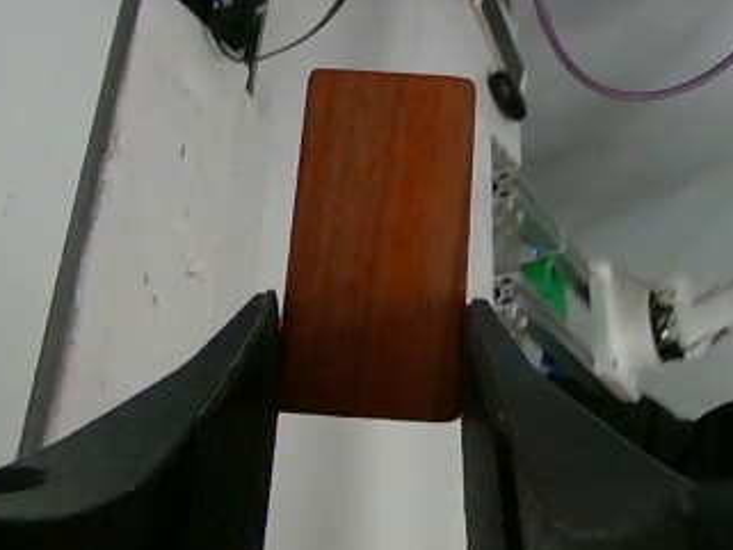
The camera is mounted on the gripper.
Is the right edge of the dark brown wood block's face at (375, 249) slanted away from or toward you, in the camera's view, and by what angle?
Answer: 4° toward me.
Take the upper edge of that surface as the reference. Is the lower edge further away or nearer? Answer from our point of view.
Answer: Nearer.
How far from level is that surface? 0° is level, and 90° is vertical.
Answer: 65°.
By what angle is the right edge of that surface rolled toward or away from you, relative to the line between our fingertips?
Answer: 2° toward me.
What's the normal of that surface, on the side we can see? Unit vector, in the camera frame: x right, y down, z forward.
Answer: x=-0.08, y=-0.20, z=-0.98
